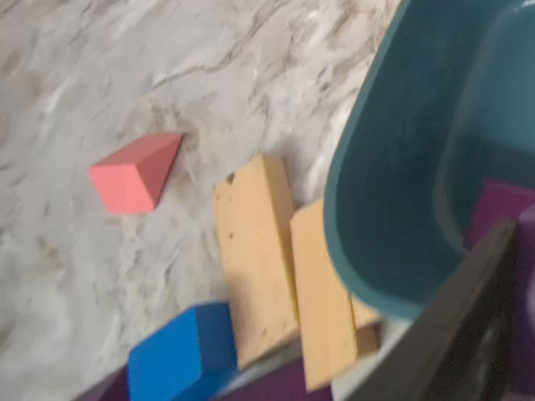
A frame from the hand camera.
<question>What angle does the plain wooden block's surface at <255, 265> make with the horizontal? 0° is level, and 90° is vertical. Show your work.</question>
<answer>Normal (right, down, forward): [-0.69, -0.16, -0.71]
Up: [-0.68, -0.16, -0.72]
Result: 1 degree.</answer>
